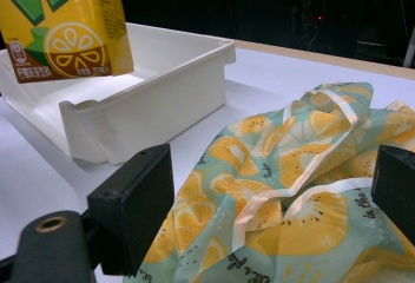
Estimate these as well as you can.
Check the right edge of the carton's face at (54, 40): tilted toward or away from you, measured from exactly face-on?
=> Toward
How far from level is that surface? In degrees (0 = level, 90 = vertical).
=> 65 degrees
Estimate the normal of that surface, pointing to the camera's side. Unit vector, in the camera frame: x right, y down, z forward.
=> [-0.11, 0.23, -0.97]
